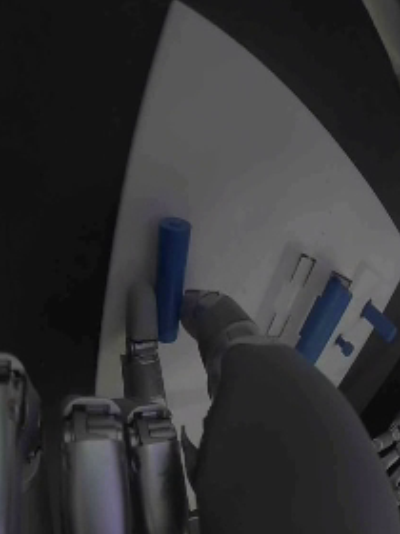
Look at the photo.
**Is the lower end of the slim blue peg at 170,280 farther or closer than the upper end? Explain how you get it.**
Ends: lower 166,342; upper 174,217
Axis, upper to lower (right, down, forward): x=-0.14, y=0.86, z=0.49
Result: farther

